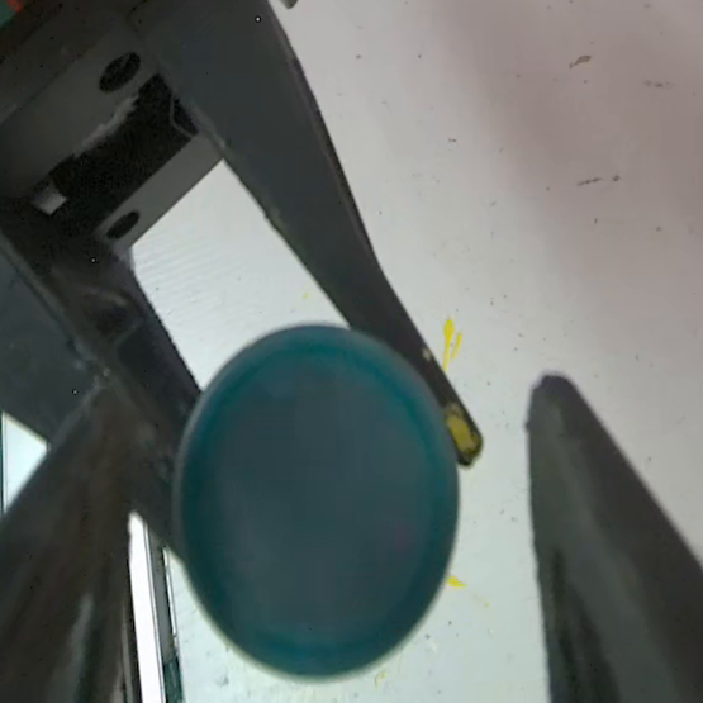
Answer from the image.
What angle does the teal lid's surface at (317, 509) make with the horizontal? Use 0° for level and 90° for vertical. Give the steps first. Normal (right, down, forward): [-0.07, -0.07, -0.99]
Up: [-0.24, -0.23, -0.94]
Result: 14°
